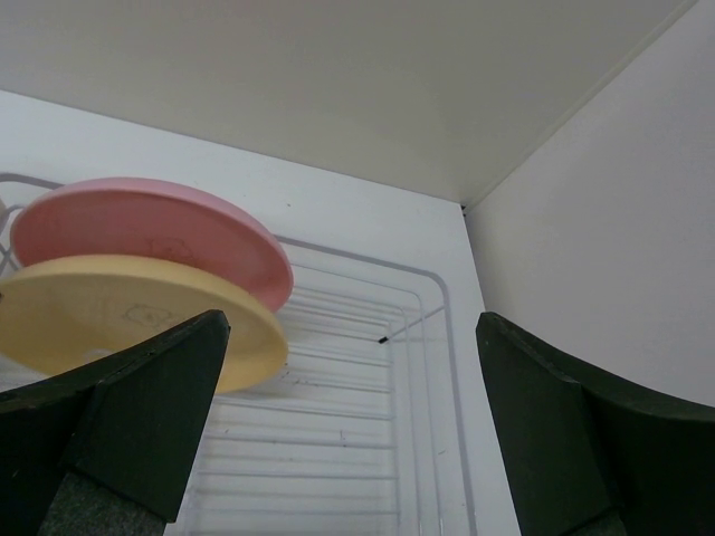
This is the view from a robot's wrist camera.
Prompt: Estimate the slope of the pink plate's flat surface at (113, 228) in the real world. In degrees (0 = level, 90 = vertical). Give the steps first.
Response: Normal (right, down, forward): (0.10, 0.85, -0.51)
Up: (0.41, -0.47, -0.78)
Result: 88 degrees

